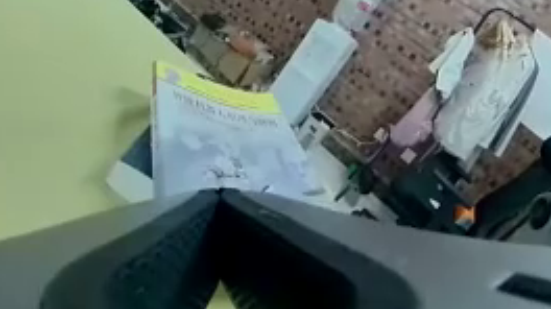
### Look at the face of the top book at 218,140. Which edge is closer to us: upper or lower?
the lower edge

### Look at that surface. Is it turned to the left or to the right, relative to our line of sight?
to the right

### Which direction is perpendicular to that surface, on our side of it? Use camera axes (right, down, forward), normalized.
[0.54, -0.66, -0.52]

